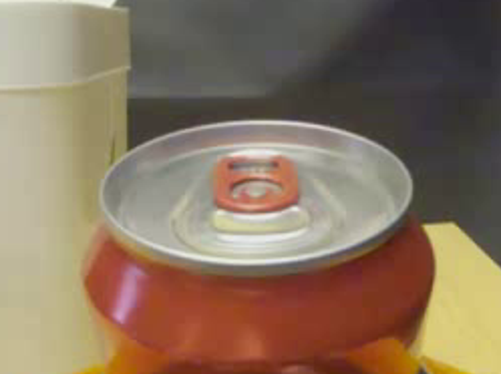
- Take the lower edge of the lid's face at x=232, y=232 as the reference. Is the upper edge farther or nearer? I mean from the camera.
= farther
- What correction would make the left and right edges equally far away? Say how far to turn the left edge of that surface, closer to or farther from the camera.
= turn it 3 deg closer to the camera
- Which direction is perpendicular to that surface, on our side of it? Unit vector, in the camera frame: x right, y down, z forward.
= [-0.02, -0.83, -0.56]
